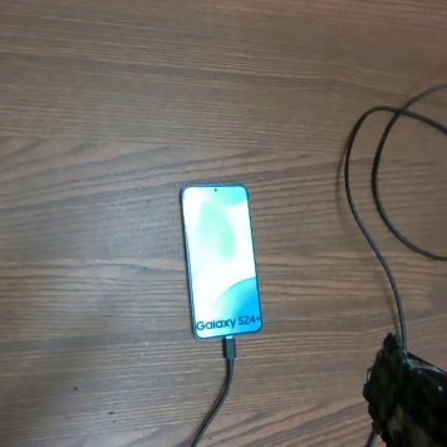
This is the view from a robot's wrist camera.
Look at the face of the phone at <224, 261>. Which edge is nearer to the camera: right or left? Left.
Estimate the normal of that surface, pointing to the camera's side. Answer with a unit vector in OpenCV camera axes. x=0.35, y=-0.15, z=-0.92
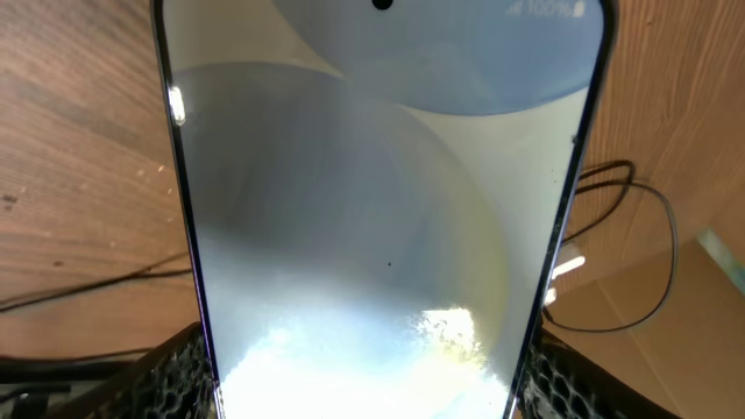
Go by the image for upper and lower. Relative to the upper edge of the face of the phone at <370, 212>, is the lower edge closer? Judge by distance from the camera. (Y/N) N
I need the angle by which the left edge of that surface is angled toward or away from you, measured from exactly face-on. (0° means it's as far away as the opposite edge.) 1 degree toward.
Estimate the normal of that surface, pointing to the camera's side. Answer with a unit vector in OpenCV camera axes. x=0.02, y=0.39, z=-0.92
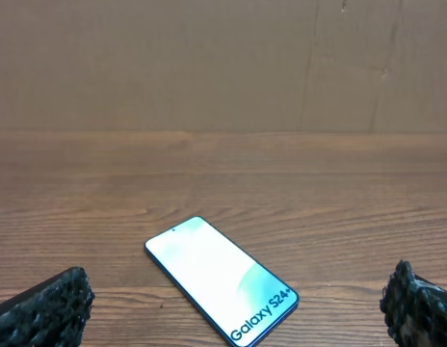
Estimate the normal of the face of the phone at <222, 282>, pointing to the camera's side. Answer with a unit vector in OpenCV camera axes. x=-0.02, y=-0.85, z=-0.53
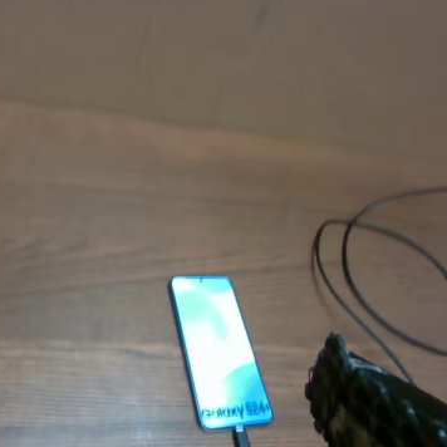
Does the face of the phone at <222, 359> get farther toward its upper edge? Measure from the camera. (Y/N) Y
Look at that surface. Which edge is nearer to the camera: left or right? Left.
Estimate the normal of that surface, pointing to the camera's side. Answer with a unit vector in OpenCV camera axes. x=0.38, y=-0.61, z=-0.69
